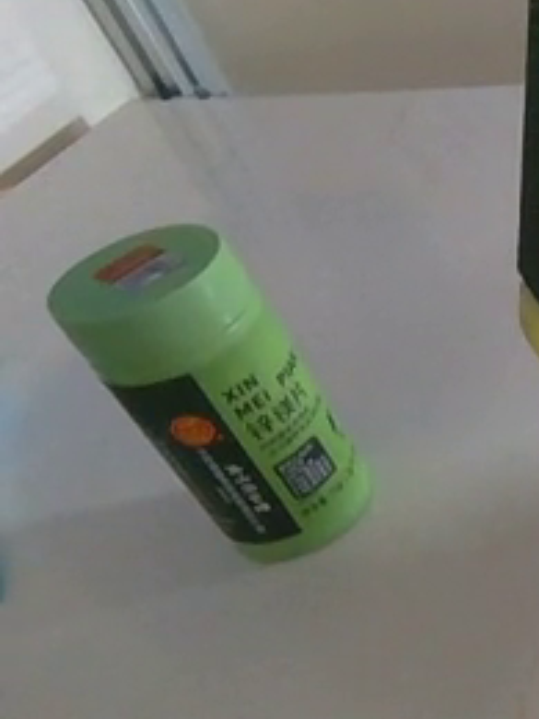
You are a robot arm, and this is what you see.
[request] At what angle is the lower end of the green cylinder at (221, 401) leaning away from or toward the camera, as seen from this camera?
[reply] 29 degrees away from the camera.
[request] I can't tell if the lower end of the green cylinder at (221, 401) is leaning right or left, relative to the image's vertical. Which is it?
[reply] Right.
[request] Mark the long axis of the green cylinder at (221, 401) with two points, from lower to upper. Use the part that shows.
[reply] (324, 546) and (110, 243)
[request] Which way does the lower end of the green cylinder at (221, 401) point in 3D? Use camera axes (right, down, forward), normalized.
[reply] [0.43, 0.77, 0.47]
